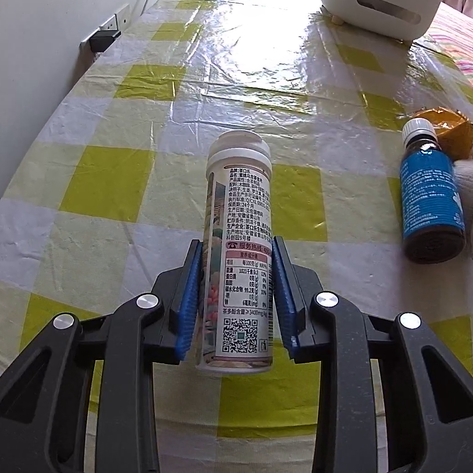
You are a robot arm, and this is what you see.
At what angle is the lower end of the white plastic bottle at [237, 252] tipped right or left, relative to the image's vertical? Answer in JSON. {"direction": "left", "degrees": 1}
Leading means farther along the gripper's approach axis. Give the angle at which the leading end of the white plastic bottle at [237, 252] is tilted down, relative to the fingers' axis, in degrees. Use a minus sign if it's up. -41
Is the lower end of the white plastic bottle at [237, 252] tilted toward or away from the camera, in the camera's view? toward
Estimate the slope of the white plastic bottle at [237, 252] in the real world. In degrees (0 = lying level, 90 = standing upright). 1 degree
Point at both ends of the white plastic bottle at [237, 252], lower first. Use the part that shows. [234, 373] and [239, 130]
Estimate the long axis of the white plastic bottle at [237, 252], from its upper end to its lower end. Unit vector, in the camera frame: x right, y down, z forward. [-0.02, 0.92, -0.39]
